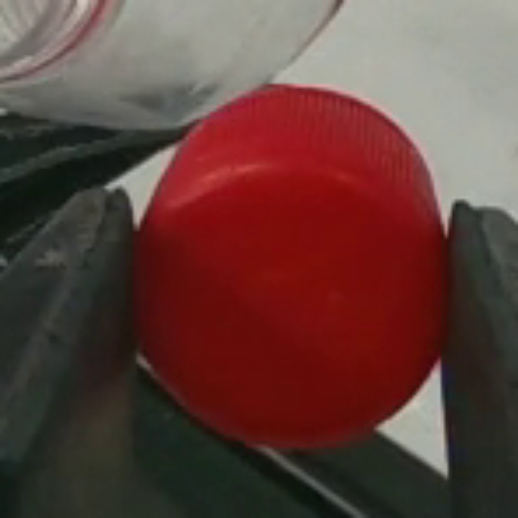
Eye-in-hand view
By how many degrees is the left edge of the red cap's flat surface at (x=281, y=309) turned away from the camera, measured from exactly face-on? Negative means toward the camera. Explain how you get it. Normal (right, down, forward): [-0.01, 0.33, -0.94]
Result: 0
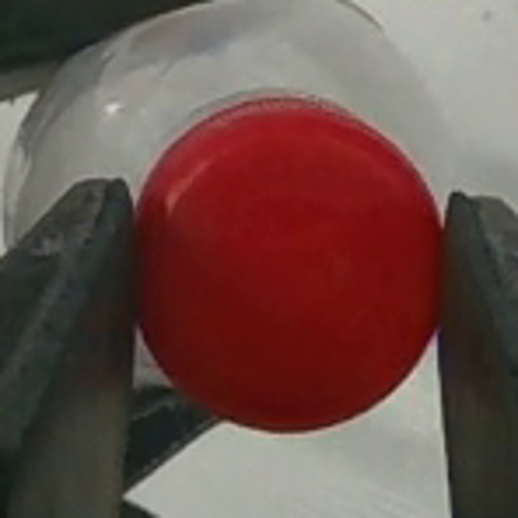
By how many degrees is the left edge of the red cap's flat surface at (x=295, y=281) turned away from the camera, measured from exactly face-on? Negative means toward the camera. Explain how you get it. Normal (right, down, forward): [0.08, 0.25, -0.97]
Result: -6
